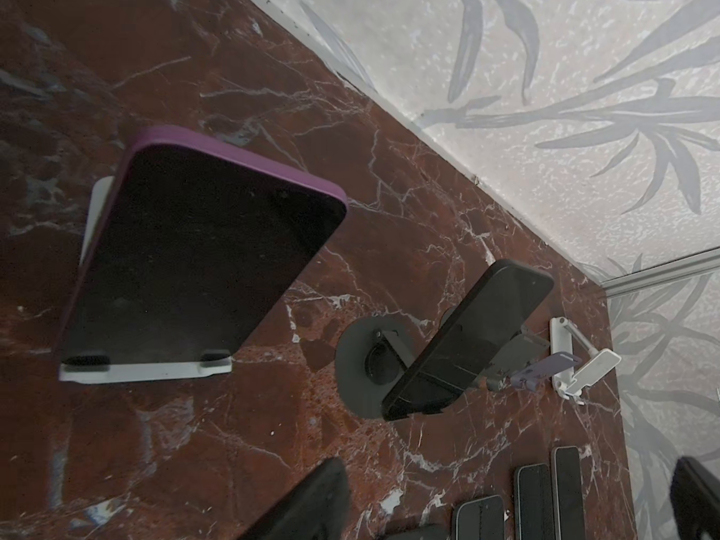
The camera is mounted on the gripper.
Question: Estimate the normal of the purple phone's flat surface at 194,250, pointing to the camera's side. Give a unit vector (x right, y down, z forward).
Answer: (0.18, 0.82, -0.54)

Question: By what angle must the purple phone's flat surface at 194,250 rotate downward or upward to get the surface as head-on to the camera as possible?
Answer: Turn it upward by 53°

